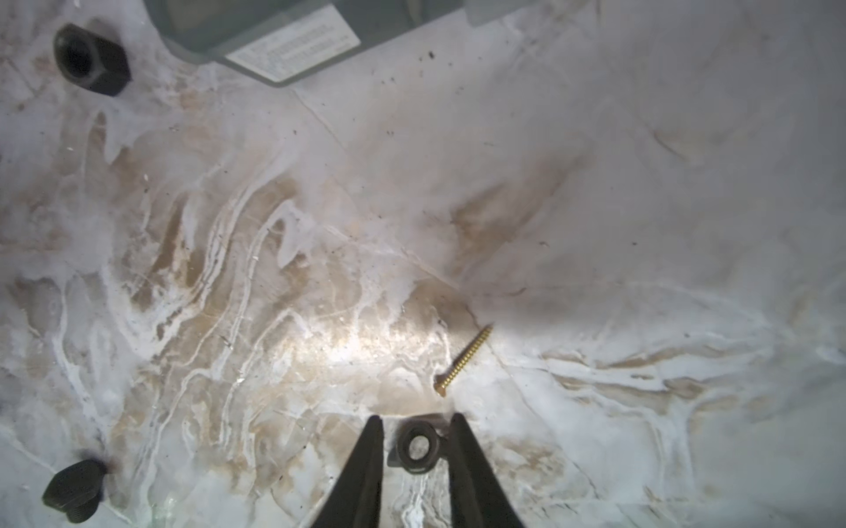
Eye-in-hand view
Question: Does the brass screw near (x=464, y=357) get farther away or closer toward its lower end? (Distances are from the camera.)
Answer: farther away

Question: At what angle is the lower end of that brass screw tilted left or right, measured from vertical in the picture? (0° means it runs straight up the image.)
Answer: 40 deg left

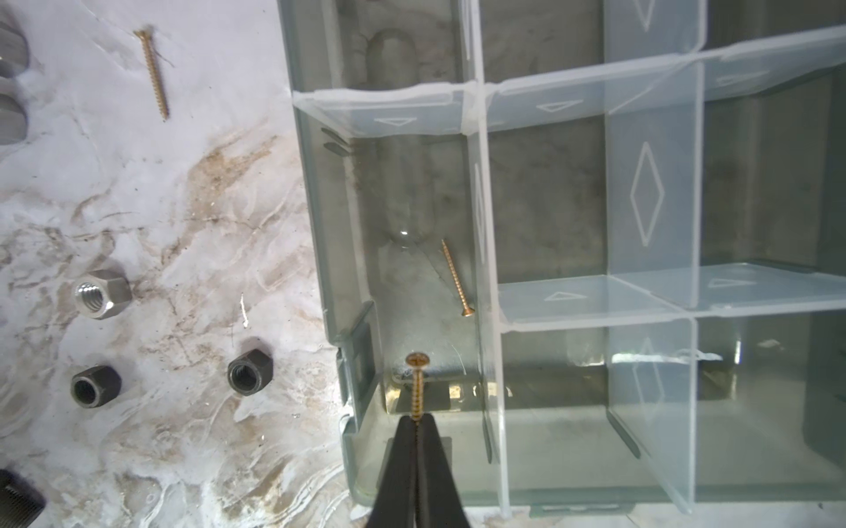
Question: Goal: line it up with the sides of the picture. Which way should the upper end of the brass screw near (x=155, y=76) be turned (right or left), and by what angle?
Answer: turn it 14 deg right

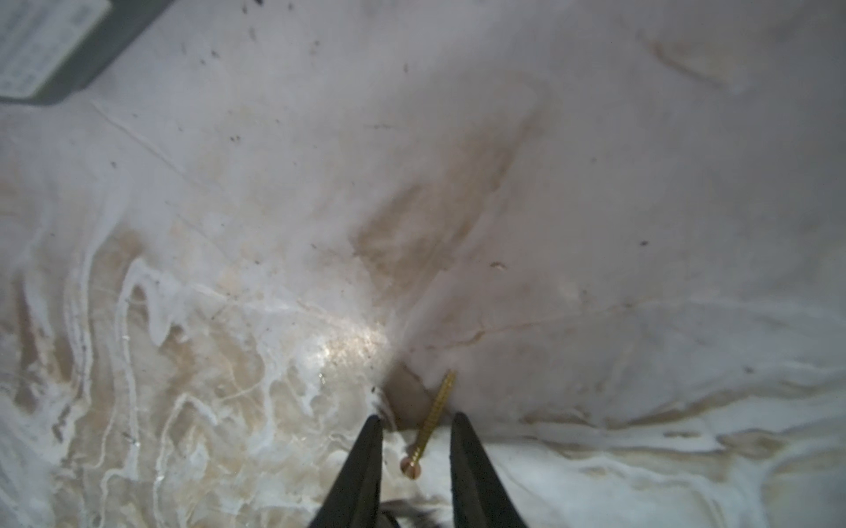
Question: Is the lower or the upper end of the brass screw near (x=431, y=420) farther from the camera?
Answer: the lower end

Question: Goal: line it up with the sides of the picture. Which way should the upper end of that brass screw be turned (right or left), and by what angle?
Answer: turn it 25 deg left

